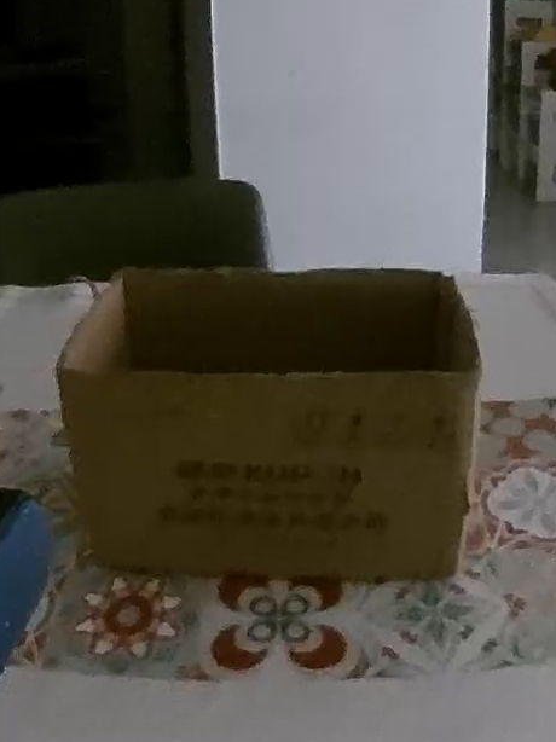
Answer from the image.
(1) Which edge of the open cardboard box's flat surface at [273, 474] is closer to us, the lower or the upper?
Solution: the upper edge
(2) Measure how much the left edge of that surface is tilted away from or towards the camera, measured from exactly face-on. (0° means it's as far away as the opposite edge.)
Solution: 7 deg away from the camera
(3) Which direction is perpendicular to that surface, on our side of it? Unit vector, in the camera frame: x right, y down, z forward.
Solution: (-0.10, 0.50, -0.86)
